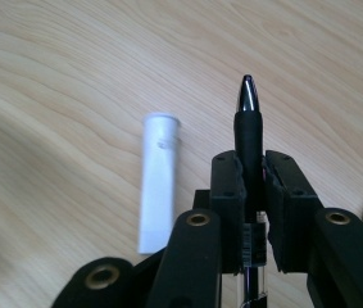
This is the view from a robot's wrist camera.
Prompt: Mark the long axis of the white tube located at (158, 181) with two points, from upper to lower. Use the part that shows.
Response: (162, 113) and (154, 253)

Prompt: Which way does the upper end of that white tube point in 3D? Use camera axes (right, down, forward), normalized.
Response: x=0.03, y=-0.93, z=0.36

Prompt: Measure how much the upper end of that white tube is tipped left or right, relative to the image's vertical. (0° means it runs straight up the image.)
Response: Right by 3 deg.

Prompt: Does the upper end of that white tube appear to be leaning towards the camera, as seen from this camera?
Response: No.

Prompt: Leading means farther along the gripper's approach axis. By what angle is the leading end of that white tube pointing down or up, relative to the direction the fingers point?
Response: Up by 52 deg.

